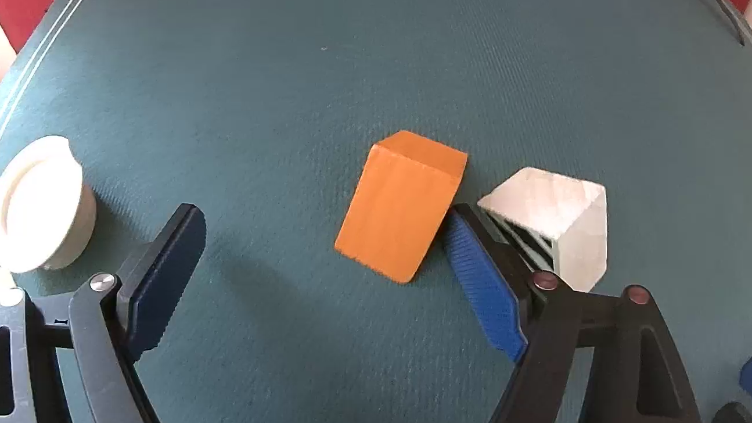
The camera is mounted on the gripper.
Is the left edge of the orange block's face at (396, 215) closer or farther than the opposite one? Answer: Farther
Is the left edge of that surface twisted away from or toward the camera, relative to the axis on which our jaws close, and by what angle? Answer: 28° away from the camera
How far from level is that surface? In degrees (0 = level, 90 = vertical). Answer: 45°
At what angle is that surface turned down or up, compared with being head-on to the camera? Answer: 20° down
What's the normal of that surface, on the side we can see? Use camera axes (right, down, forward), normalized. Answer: x=-0.34, y=0.31, z=-0.89
